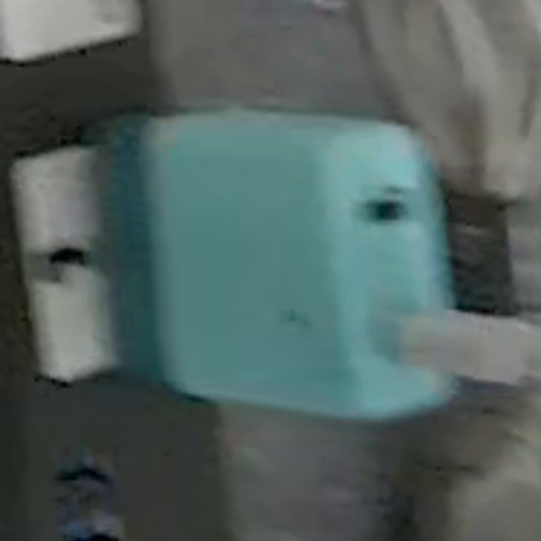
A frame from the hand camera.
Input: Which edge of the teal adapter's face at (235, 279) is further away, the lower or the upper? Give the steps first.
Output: Normal (right, down, forward): x=-0.54, y=0.24, z=-0.80
Result: the lower edge
